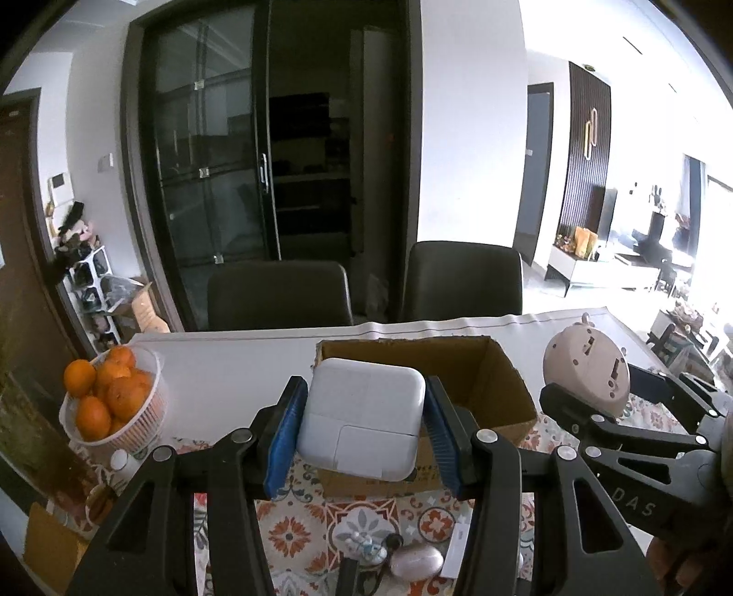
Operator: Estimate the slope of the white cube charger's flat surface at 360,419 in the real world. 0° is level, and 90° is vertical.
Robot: 24 degrees.
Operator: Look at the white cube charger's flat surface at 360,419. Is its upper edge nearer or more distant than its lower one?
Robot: More distant.
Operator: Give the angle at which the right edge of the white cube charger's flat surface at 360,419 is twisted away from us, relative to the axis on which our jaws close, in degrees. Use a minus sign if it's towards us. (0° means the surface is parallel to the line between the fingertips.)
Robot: -7
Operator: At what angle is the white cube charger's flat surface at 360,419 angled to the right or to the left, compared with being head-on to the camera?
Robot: 7 degrees to the left.
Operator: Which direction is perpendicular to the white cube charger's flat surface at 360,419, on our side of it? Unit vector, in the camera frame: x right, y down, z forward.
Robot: (-0.10, -0.59, -0.80)
